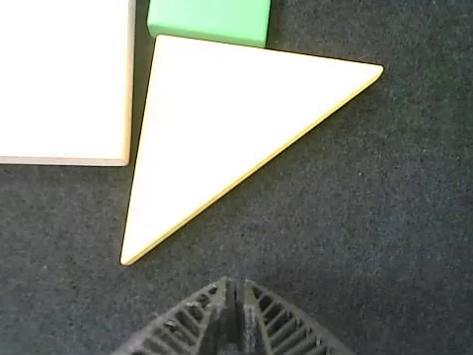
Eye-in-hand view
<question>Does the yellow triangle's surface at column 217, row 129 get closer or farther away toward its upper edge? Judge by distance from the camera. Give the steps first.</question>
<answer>Normal (right, down, forward): [-0.02, -0.23, -0.97]
Result: Farther away.</answer>
